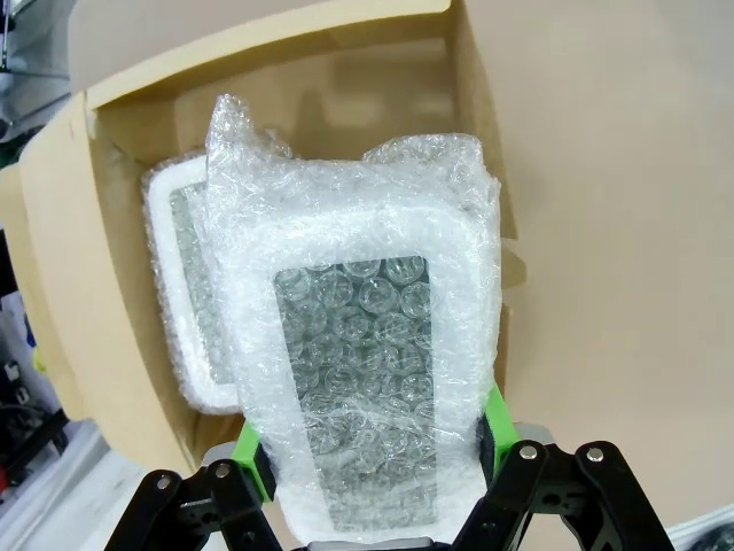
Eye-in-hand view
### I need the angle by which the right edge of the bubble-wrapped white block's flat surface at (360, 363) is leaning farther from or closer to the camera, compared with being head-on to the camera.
2° farther

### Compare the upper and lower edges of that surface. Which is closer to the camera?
Upper

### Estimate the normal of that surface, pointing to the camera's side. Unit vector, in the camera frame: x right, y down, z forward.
[0.04, 0.33, -0.94]

